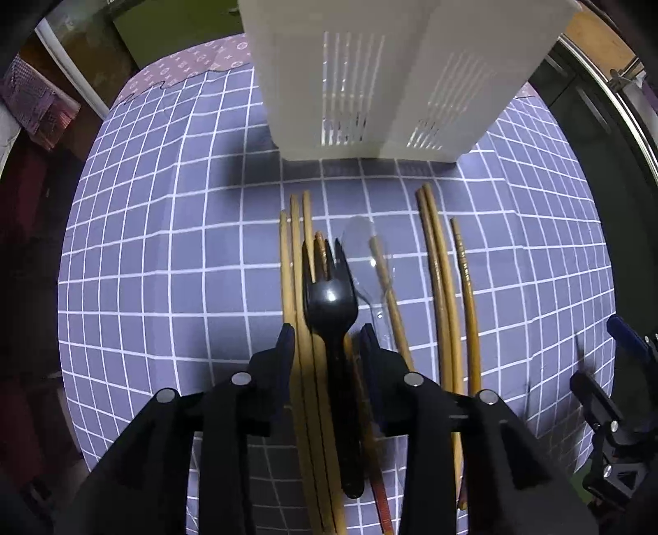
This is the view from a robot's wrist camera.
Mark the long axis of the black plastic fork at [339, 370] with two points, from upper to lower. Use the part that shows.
[324, 239] and [353, 498]

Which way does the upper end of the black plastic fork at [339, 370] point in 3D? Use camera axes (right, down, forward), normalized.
(-0.12, -0.99, 0.10)

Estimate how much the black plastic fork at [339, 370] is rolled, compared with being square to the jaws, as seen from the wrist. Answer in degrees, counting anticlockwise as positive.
7

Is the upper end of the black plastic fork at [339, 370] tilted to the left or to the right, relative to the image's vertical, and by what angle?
left by 7 deg

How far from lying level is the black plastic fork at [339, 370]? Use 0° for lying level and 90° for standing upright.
6 deg

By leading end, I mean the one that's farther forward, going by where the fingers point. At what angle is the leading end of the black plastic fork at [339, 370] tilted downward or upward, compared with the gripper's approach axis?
up by 70 deg

